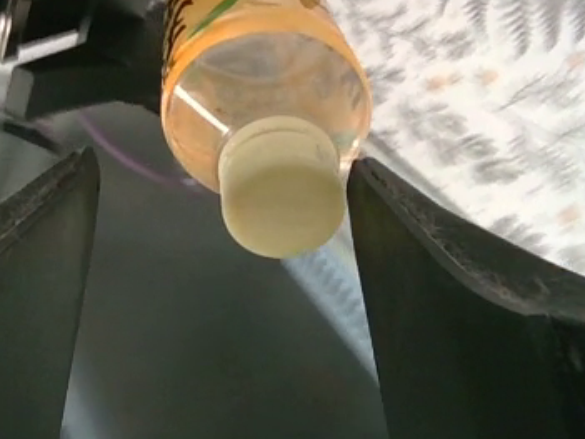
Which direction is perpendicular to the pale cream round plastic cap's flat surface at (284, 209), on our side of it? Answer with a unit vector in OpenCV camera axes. [0.08, 0.43, -0.90]
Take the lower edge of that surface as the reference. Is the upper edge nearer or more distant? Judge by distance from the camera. Nearer.
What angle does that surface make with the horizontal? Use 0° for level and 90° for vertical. 52 degrees.
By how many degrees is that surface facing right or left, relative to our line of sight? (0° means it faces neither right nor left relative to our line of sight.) 4 degrees right.
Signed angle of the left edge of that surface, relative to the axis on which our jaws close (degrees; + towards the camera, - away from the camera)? 0
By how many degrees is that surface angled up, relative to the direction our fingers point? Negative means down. 36
